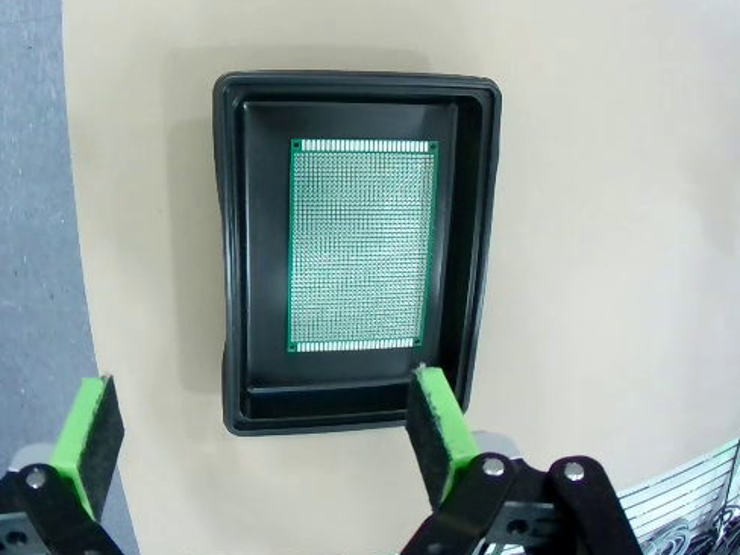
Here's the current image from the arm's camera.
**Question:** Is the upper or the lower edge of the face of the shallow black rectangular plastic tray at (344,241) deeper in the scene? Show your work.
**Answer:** Normal (right, down, forward): [0.24, 0.34, -0.91]
Result: The lower edge.

